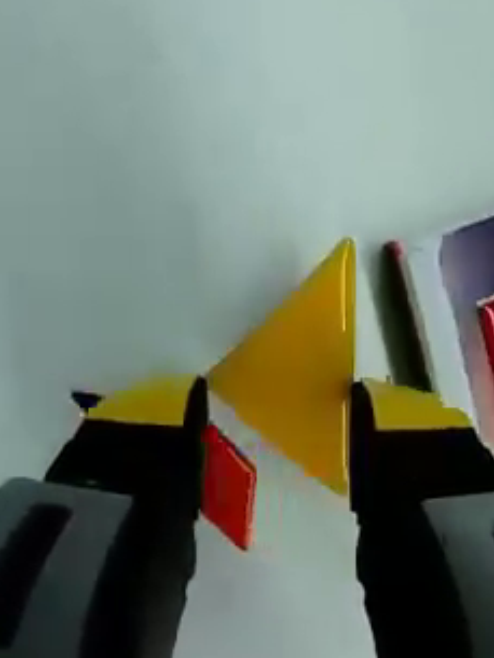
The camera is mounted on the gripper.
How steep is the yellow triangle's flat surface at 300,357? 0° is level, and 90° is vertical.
2 deg
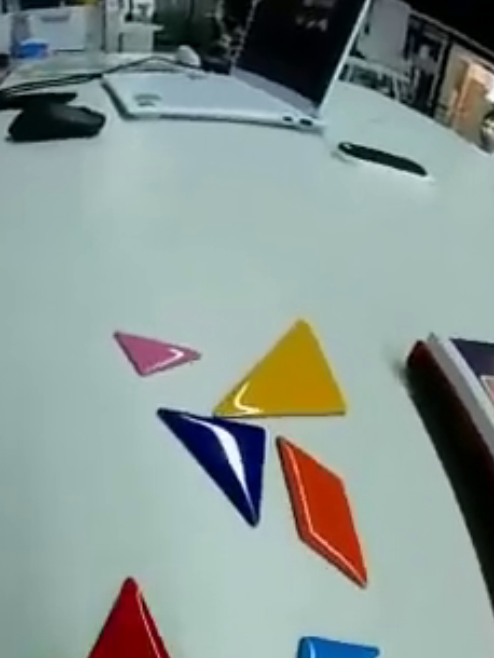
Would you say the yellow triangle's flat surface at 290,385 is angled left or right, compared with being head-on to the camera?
right
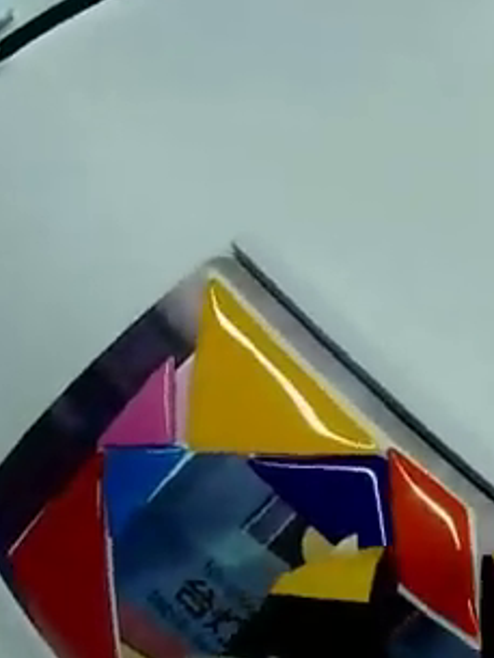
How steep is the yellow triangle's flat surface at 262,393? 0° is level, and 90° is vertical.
12 deg
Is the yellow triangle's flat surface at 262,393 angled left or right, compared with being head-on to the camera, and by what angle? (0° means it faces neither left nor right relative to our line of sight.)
0 deg
